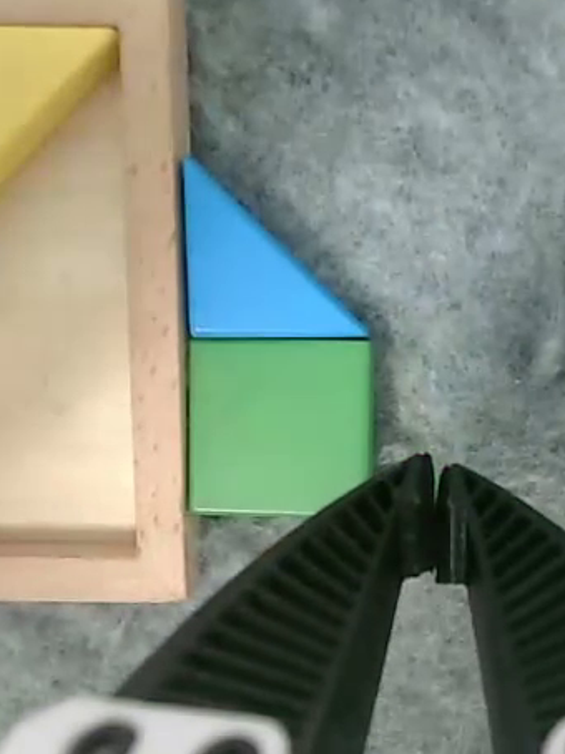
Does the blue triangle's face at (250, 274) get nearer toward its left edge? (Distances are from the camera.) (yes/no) no
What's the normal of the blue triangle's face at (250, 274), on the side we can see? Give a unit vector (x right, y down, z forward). (-0.25, 0.15, -0.96)
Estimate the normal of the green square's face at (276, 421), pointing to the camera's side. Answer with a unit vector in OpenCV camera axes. (-0.28, 0.09, -0.96)
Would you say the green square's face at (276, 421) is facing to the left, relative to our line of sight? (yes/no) yes
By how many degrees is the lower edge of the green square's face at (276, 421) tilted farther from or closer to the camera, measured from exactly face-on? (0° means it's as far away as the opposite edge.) 9 degrees farther
